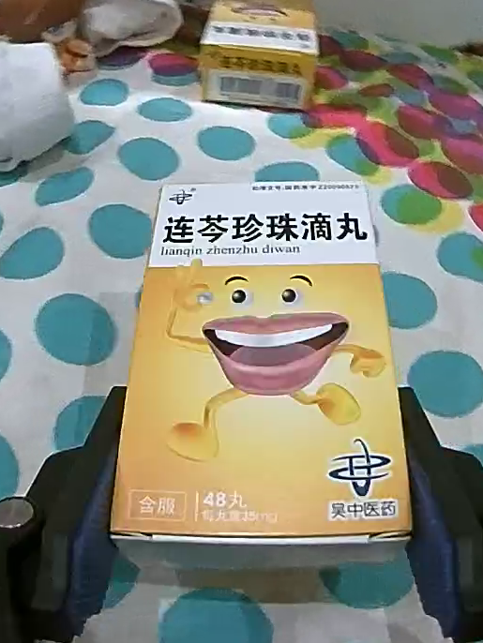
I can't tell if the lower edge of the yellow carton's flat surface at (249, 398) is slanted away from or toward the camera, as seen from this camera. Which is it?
toward the camera

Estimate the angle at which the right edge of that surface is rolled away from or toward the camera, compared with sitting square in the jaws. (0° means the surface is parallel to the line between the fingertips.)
toward the camera by 1°

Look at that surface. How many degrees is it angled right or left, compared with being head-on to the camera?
left by 2°

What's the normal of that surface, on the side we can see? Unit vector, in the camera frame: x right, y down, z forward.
(-0.05, -0.56, -0.83)

